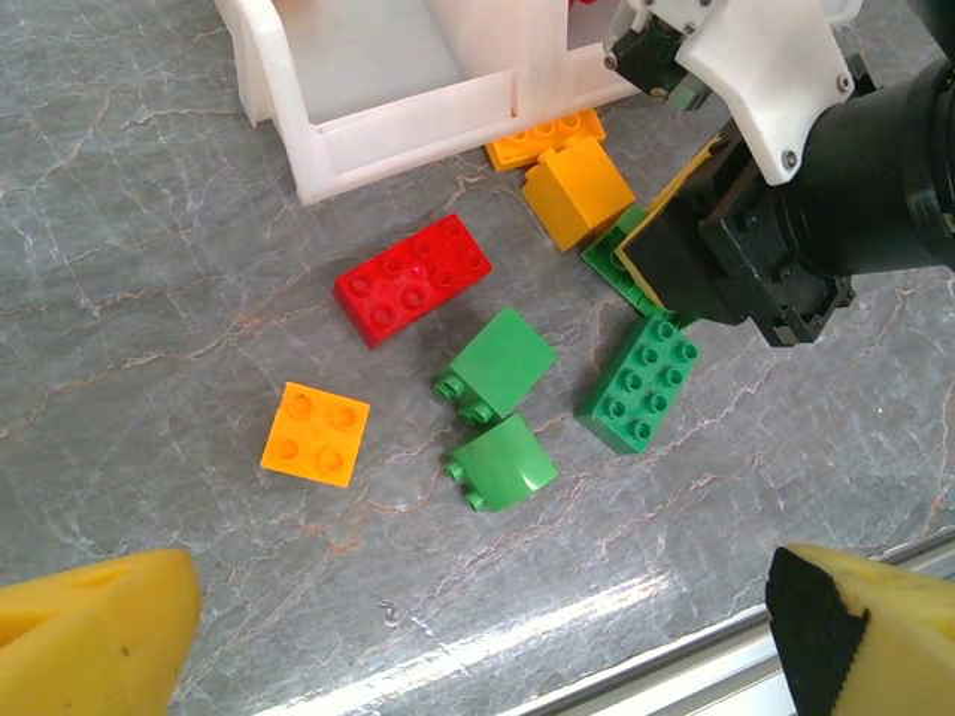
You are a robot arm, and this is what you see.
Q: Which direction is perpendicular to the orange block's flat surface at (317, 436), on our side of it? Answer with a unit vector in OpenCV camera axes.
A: x=0.32, y=-0.16, z=-0.93
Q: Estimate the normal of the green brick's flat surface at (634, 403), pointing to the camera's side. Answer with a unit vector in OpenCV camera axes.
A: x=0.30, y=-0.19, z=-0.94
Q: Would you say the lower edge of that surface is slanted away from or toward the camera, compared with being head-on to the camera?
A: Toward
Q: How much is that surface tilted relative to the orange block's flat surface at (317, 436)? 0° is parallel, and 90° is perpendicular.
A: 2 degrees
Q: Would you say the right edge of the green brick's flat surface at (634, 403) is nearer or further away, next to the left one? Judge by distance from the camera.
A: Further away
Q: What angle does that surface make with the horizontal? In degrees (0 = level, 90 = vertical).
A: 1 degree
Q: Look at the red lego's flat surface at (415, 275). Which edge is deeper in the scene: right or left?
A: Right
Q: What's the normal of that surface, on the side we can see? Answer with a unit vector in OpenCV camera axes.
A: x=0.34, y=-0.11, z=-0.93
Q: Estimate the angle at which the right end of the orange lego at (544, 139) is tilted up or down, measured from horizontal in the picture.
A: Up by 22 degrees
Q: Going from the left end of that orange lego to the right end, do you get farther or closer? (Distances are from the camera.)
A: Farther
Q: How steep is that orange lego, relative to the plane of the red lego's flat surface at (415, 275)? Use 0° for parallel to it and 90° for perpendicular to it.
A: 9 degrees
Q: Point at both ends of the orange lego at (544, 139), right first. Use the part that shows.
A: (600, 116) and (491, 161)
